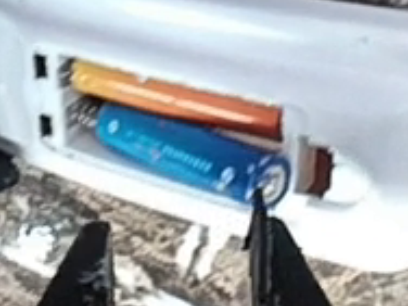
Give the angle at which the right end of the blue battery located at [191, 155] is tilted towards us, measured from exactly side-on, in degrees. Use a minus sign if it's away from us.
27

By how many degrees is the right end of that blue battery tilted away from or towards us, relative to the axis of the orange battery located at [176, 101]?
2 deg towards us.

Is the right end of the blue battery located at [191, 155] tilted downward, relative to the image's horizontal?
Yes.

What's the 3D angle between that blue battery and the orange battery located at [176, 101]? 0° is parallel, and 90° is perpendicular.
5 deg.

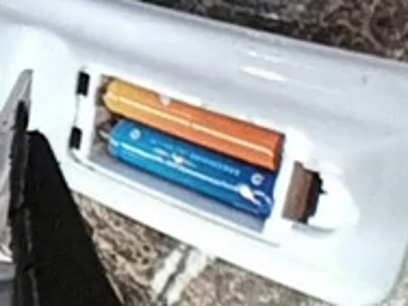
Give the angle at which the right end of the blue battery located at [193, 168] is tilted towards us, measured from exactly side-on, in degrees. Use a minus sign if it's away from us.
28

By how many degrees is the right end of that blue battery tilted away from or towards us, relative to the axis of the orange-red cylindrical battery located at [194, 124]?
2 deg towards us.

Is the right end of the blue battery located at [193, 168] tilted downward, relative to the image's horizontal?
Yes.

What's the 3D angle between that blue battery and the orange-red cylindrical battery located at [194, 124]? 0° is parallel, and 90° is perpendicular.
2 deg.

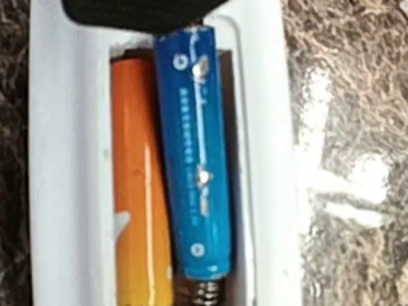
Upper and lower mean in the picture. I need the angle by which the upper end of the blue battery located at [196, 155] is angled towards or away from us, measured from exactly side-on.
0 deg.

